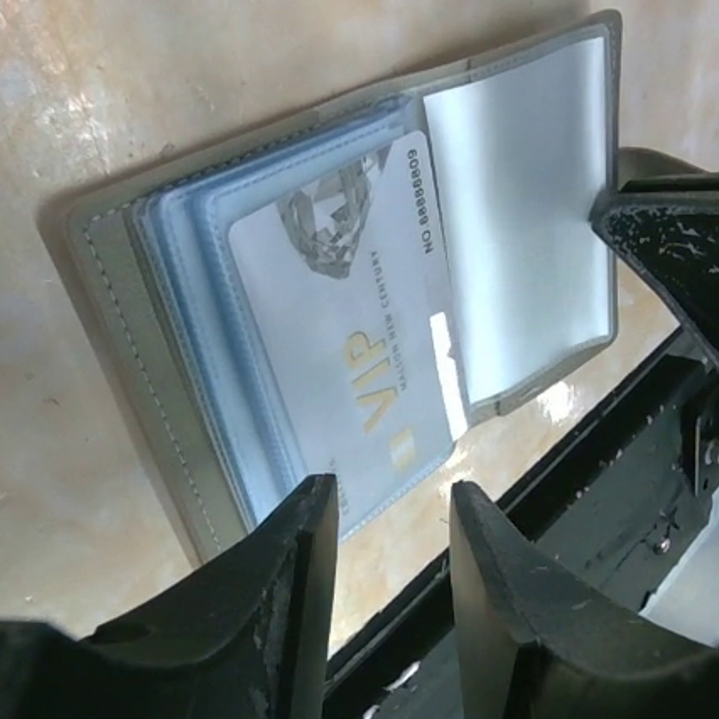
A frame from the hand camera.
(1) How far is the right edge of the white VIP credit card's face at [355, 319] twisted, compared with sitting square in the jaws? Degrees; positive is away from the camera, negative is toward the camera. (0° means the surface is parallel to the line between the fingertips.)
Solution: 42
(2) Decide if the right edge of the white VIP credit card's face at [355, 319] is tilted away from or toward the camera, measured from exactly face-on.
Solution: Away.
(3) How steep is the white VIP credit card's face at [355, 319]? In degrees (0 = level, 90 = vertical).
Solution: 3 degrees.
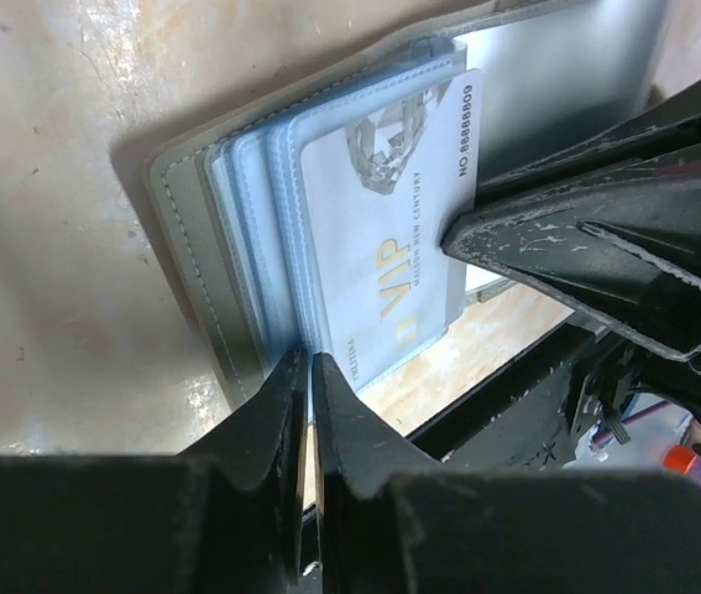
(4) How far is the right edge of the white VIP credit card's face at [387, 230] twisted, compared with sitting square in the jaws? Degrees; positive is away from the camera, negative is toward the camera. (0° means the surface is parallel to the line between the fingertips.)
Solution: 34
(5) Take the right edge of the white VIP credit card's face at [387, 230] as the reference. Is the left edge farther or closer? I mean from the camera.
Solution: Closer.
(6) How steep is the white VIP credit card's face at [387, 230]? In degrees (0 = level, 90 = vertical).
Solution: 5 degrees.
